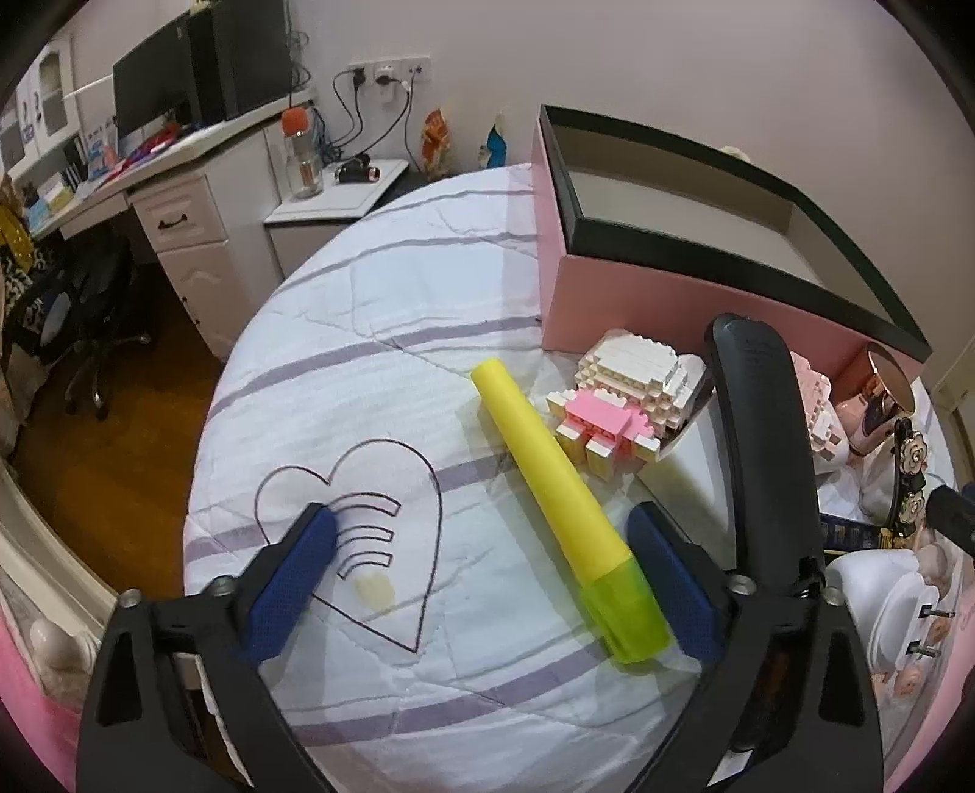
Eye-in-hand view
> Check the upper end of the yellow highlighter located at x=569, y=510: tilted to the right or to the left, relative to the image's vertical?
left
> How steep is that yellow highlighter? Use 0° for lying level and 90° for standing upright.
2°
